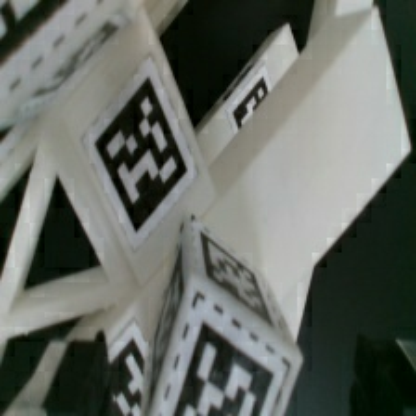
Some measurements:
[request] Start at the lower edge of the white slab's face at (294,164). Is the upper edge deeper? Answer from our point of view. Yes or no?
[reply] No.
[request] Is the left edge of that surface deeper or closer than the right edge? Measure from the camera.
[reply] Closer.
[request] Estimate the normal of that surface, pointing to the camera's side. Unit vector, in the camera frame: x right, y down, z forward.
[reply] (0.12, 0.26, -0.96)
